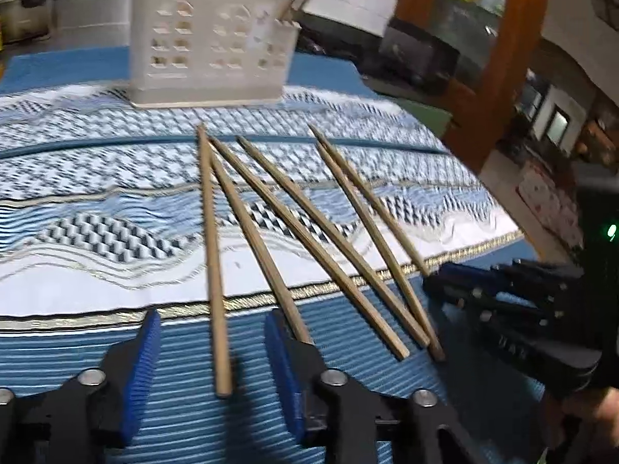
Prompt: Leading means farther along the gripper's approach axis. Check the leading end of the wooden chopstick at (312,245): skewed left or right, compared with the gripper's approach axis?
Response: left

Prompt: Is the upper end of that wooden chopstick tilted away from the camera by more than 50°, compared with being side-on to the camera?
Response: no

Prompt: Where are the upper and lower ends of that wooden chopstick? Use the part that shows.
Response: (210,137) and (405,358)

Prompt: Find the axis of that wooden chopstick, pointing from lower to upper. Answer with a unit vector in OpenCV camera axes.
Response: (-0.62, -0.67, 0.40)

